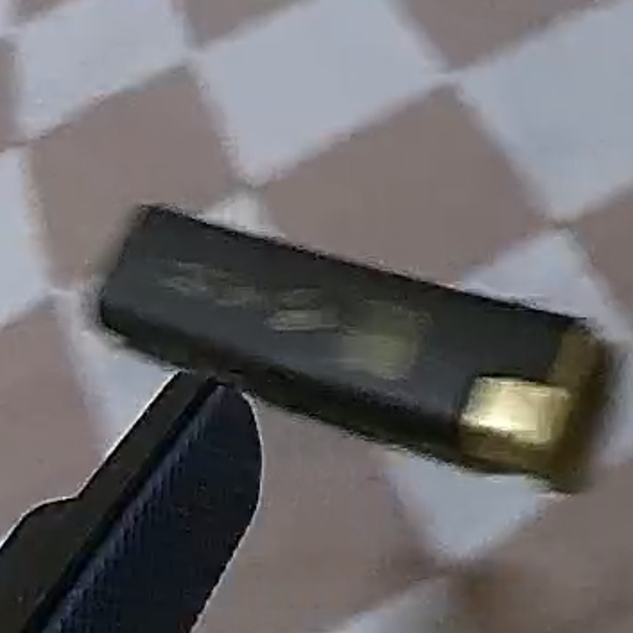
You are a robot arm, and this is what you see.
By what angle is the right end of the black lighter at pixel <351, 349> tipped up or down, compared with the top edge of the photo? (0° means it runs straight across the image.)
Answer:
Down by 18 degrees
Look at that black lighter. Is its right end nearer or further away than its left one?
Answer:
Nearer
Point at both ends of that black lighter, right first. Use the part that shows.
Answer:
<606, 423> and <103, 261>
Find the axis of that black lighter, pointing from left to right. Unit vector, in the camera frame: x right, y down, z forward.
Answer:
x=0.82, y=0.25, z=-0.51
